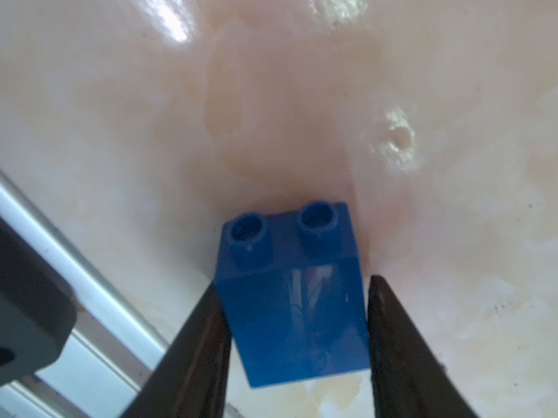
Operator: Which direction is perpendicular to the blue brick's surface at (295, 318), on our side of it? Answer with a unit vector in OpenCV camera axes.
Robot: x=0.00, y=0.60, z=-0.80
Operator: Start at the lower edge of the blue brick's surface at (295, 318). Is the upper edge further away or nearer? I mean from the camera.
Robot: Nearer.
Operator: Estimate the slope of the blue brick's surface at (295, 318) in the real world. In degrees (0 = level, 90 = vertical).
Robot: 4 degrees.
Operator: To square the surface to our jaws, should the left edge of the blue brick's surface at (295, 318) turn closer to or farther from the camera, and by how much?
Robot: Turn it 2 degrees farther from the camera.
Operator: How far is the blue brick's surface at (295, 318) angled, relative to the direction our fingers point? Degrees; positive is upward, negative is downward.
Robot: 7
